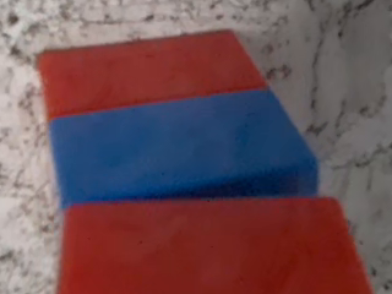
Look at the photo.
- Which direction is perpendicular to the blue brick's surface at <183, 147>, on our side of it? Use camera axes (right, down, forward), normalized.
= (0.01, -0.83, -0.56)
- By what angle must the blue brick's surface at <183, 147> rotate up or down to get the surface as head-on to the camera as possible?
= Turn it 56° down.
